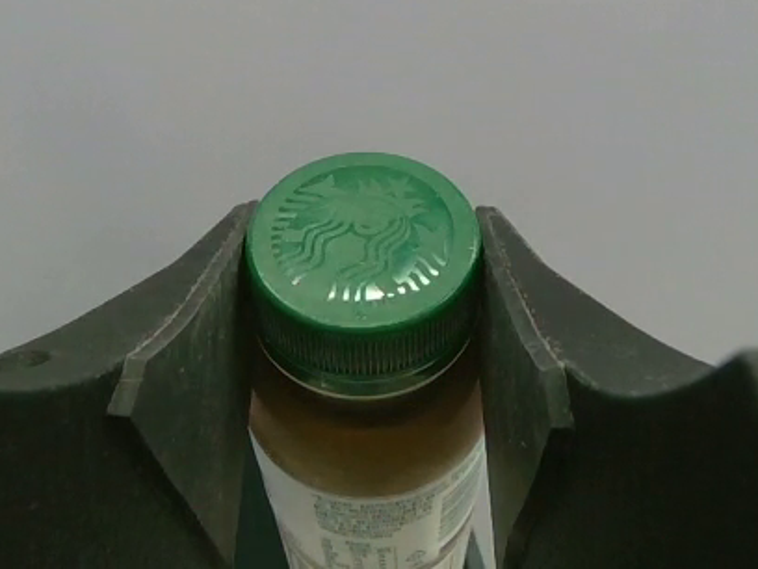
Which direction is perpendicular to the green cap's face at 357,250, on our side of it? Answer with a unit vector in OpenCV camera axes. [-0.03, -0.57, -0.82]
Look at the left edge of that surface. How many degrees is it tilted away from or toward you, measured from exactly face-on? 4 degrees away
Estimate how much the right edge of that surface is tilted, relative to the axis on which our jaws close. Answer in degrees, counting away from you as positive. 0
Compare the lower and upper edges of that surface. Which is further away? Upper
